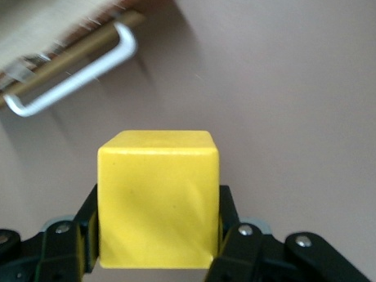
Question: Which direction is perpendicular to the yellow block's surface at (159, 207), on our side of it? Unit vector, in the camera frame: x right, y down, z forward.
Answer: [0.04, 0.10, -0.99]

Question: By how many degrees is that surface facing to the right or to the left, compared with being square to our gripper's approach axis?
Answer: 1° right.

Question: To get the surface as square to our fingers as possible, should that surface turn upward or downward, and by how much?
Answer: Turn it 11° down.

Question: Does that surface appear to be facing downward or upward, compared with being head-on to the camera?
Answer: Down.

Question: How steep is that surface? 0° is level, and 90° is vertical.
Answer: 11°.

